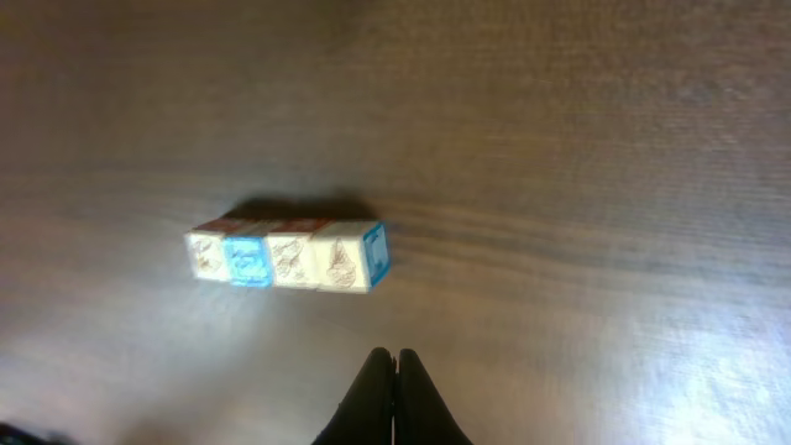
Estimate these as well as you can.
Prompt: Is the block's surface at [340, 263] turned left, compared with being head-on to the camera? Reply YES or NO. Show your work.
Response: Normal (right, down, forward): [-0.34, 0.34, -0.88]
Result: YES

